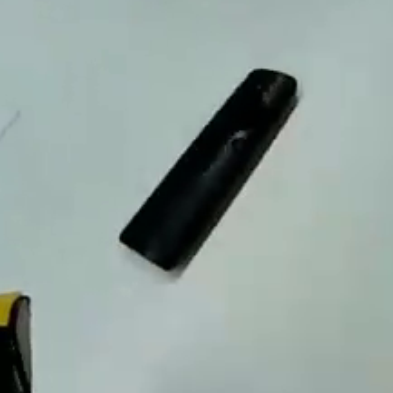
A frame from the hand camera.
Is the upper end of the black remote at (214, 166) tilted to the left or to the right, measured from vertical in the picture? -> to the right
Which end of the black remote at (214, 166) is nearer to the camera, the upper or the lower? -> the lower end
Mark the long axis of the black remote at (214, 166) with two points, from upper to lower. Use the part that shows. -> (284, 72) and (144, 259)
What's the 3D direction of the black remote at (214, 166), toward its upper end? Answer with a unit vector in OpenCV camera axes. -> (0.57, -0.77, 0.28)
